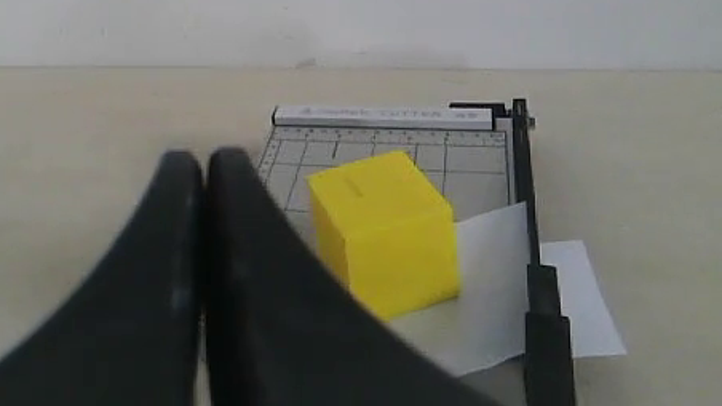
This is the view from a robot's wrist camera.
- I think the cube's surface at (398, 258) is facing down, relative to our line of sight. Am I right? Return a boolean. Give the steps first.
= Normal (right, down, forward): x=0.39, y=0.54, z=-0.75
Result: True
